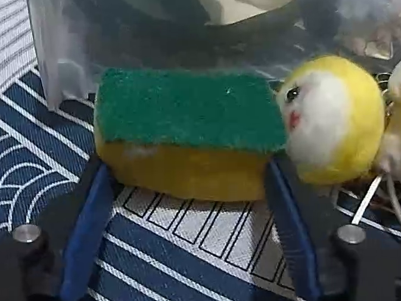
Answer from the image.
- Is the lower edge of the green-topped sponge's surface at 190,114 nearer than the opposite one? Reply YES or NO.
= YES
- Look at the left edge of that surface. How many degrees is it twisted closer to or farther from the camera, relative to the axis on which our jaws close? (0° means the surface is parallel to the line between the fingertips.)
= 6° closer
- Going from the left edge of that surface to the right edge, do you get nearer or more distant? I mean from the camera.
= more distant
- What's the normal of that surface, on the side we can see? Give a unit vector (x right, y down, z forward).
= [0.14, -0.50, -0.85]
